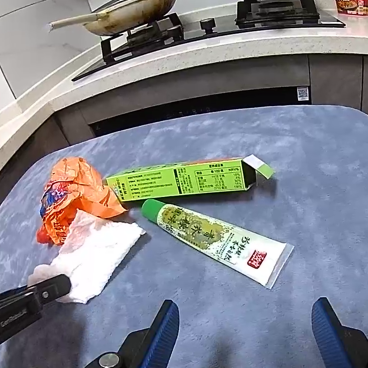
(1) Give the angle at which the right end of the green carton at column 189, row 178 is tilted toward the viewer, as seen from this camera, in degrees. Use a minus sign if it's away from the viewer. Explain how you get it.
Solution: Ends: right column 273, row 172; left column 106, row 188
Axis, left to right (right, down, forward): (0.90, -0.07, -0.42)
Result: 26
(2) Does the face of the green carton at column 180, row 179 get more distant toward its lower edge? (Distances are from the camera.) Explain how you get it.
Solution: Normal (right, down, forward): (-0.39, 0.35, -0.85)
Result: yes
